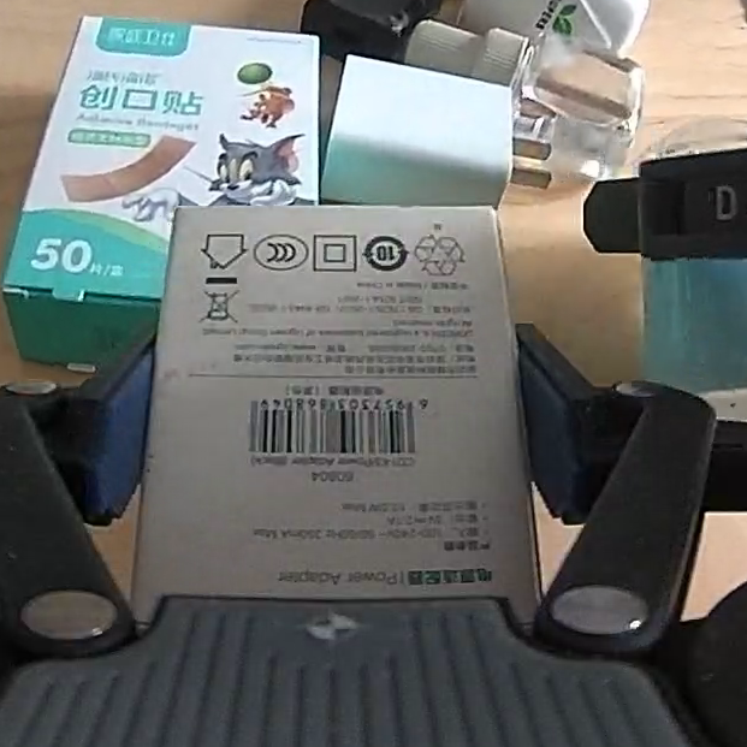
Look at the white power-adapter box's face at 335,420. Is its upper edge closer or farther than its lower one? Farther
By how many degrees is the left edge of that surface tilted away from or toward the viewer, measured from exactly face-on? 0°
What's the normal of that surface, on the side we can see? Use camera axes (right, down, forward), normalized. x=0.03, y=-0.44, z=-0.90
